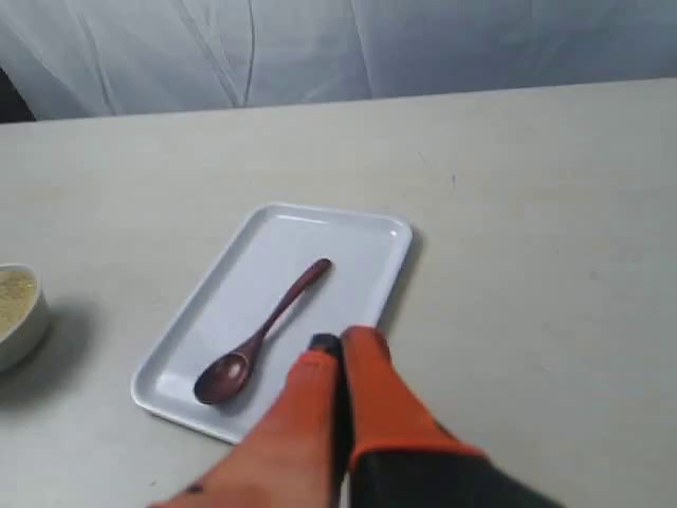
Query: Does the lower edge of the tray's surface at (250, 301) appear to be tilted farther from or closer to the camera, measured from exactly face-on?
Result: Closer.
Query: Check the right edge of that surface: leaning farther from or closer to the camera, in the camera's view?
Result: Closer.
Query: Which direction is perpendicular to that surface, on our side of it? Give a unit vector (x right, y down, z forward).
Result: x=-0.21, y=-0.67, z=-0.71
